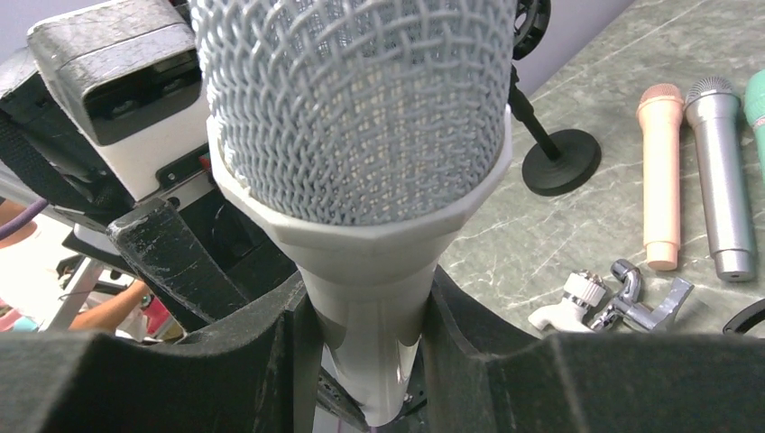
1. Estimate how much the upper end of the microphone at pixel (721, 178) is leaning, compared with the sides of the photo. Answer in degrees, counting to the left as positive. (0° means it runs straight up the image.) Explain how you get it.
Ends: upper (707, 77); lower (736, 281)
Result: 8
